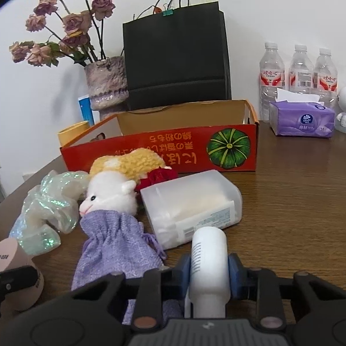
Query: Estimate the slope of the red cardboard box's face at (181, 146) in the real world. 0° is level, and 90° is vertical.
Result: 87 degrees
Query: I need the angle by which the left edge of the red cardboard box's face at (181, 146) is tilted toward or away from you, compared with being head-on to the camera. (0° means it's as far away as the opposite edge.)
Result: 12 degrees away from me
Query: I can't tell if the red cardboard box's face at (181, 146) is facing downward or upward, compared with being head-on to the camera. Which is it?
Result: downward
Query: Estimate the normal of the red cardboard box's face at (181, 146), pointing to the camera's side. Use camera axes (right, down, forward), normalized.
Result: (-0.22, 0.51, -0.83)
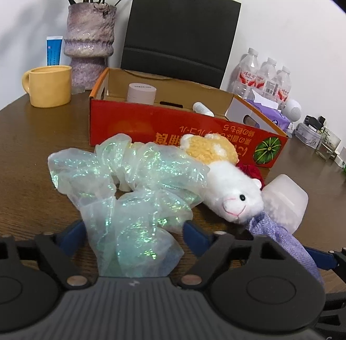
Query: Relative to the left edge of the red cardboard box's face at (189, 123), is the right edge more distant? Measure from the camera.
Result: yes
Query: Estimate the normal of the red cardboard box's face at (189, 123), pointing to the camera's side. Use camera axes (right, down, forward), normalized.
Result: (0.17, 0.68, -0.72)
